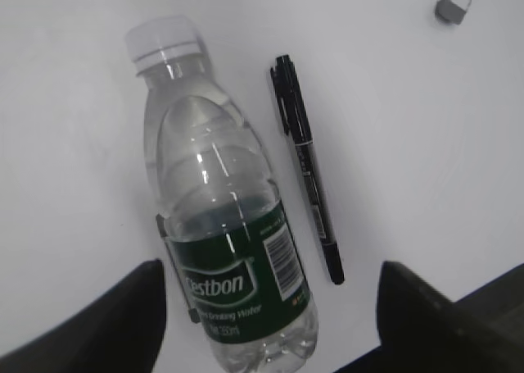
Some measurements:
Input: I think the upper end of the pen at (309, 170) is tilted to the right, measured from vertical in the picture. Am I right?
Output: no
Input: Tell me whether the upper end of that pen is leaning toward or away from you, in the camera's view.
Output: toward me
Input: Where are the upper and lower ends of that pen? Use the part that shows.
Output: (279, 56) and (339, 284)
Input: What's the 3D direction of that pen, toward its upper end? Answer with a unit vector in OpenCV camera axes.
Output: (-0.27, -0.94, -0.22)
